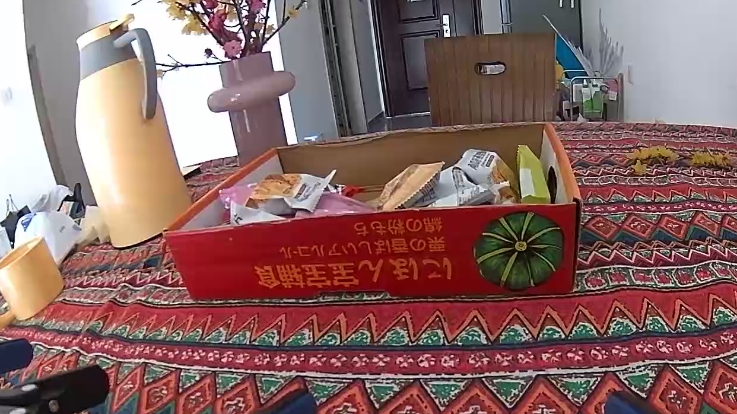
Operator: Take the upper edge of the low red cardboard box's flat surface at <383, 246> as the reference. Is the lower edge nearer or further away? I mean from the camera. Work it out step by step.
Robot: Normal (right, down, forward): (-0.26, 0.45, -0.86)
Result: further away
